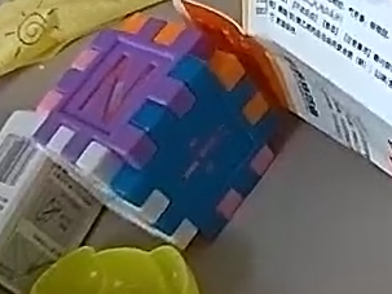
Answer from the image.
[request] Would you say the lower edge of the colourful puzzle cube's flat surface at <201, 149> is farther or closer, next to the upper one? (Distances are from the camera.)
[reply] Farther
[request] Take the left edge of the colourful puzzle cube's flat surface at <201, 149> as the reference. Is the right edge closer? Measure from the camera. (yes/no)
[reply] No
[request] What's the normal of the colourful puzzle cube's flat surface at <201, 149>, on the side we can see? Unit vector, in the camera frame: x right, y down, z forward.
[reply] x=0.64, y=0.30, z=-0.71
